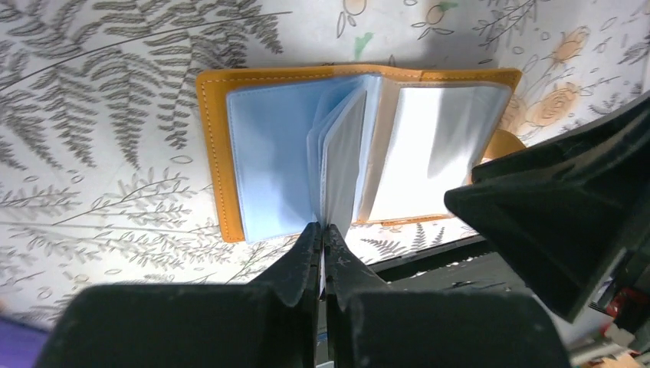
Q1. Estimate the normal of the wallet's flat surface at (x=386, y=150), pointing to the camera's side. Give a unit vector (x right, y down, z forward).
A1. x=0.22, y=0.60, z=-0.77

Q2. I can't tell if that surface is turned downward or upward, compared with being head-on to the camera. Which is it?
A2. downward

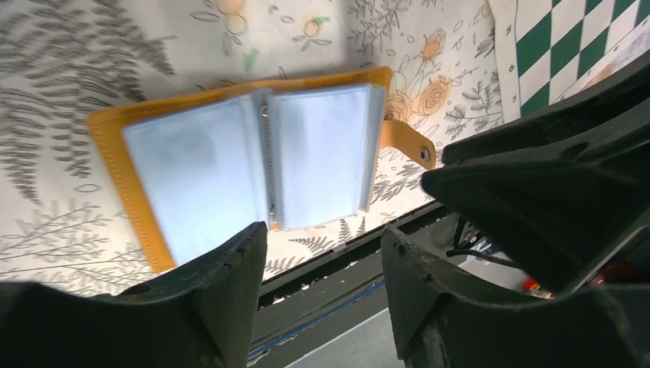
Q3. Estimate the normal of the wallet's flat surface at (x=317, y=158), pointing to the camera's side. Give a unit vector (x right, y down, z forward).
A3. x=0.42, y=0.53, z=-0.74

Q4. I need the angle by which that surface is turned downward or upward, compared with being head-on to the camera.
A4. downward by 31°

